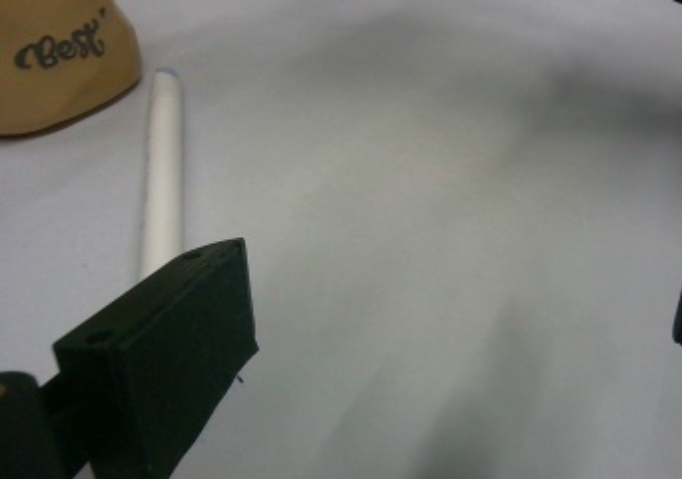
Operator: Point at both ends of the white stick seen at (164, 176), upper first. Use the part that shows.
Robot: (167, 69) and (161, 278)
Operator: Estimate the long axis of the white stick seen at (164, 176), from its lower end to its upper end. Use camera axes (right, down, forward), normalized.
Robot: [-0.20, -0.78, 0.59]
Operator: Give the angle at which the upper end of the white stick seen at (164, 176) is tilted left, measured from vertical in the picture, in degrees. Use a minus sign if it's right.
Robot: -1
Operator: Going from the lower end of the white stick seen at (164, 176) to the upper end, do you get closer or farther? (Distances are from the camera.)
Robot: Farther.
